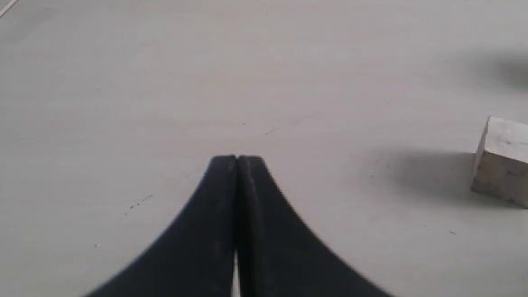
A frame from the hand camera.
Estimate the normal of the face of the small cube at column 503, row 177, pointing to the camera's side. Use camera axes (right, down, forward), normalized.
x=-0.46, y=0.62, z=-0.64
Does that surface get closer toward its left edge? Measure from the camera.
No.
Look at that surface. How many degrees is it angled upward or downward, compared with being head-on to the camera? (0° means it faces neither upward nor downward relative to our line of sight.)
42 degrees down.
